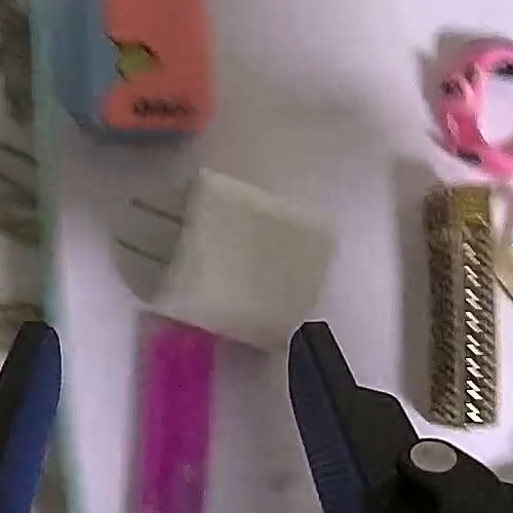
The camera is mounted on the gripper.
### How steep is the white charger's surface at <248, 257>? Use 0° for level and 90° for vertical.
1 degree

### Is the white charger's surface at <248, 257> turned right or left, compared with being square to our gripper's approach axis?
right

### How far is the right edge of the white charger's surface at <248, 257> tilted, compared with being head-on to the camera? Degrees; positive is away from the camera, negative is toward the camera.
16

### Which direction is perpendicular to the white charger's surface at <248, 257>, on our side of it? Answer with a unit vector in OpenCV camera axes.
x=0.29, y=-0.09, z=-0.95

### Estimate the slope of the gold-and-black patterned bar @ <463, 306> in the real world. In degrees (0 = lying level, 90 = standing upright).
1 degree

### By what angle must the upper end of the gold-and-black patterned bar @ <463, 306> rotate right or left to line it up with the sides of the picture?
turn it 2 degrees right

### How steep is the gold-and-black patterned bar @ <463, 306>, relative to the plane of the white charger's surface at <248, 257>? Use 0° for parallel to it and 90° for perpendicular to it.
1 degree

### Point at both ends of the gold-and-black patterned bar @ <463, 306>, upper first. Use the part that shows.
<456, 184> and <463, 427>

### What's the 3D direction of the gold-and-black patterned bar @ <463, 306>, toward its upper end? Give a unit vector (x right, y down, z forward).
x=-0.03, y=-1.00, z=0.08

